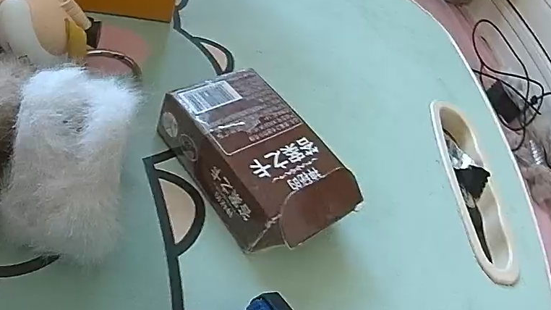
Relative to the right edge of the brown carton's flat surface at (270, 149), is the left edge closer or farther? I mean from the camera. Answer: closer
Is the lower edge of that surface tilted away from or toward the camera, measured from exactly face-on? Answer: toward the camera
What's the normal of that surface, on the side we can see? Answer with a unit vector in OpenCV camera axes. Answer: x=0.34, y=-0.64, z=-0.69
